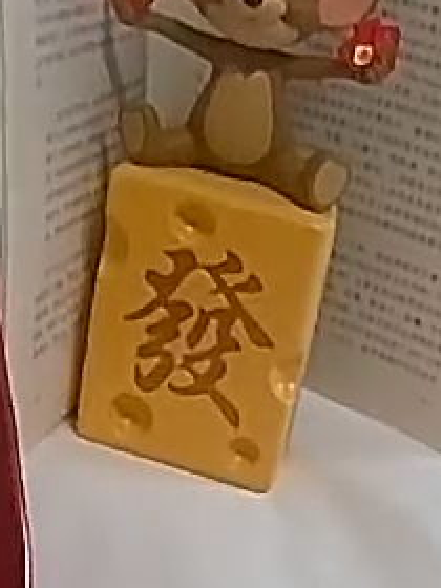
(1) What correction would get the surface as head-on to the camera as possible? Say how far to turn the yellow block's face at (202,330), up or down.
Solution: Turn it up by 17 degrees.
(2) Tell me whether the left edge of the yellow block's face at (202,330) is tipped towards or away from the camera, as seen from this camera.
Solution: Away.
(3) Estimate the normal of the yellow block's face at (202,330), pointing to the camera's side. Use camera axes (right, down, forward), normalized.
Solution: x=-0.17, y=0.26, z=-0.95
